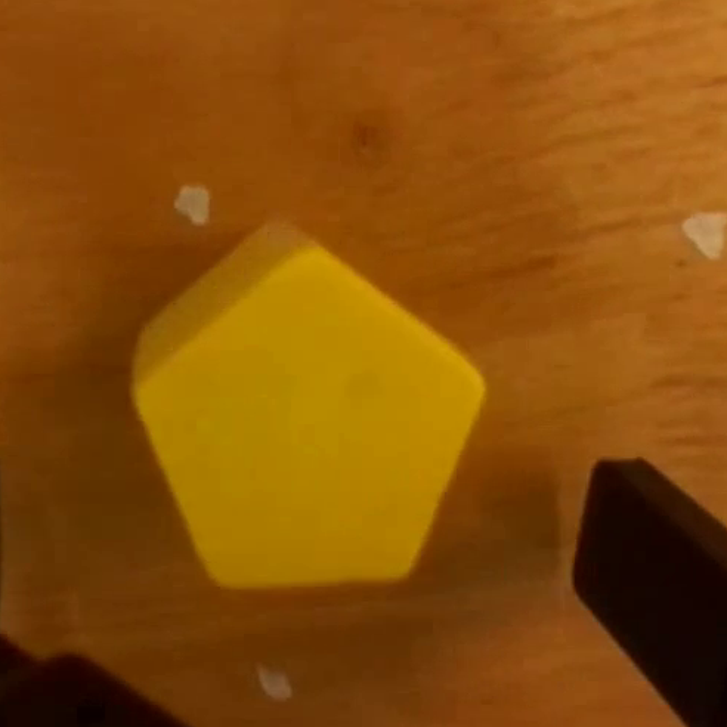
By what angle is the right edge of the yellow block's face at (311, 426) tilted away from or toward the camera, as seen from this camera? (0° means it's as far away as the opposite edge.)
9 deg away from the camera
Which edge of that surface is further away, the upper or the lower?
the lower edge
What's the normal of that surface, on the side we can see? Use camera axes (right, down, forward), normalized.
(0.20, 0.22, -0.96)
